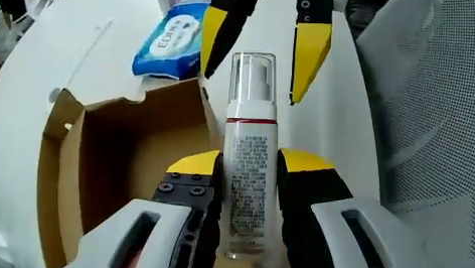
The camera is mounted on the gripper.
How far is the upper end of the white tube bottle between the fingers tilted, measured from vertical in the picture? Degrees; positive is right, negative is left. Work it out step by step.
Ends: upper [254, 52]; lower [244, 260]
Result: 3
